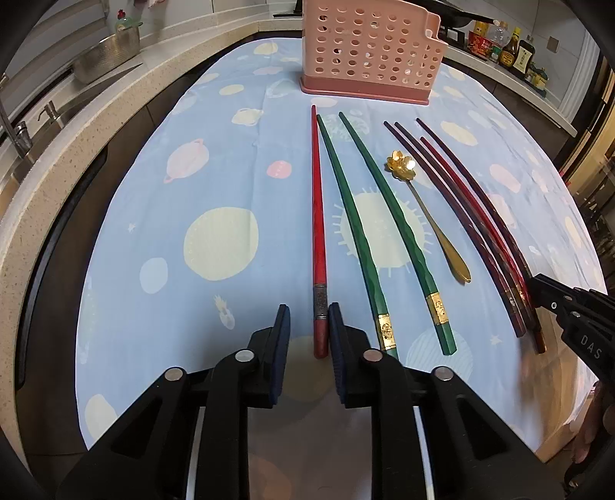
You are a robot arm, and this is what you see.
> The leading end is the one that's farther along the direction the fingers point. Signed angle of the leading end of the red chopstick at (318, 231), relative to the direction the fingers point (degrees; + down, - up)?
-47
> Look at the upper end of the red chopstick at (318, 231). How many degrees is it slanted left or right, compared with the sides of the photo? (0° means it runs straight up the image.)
Left by 2°
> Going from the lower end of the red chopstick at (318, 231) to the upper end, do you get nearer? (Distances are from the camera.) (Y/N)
N
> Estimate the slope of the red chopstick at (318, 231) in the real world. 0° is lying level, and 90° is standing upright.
0°
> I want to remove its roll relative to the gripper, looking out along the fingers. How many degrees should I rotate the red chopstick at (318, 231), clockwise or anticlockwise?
0°
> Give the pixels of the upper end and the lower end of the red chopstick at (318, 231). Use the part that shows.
(313, 105) and (321, 359)
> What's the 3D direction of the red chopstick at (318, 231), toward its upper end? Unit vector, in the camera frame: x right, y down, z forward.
(0.00, -0.89, 0.46)
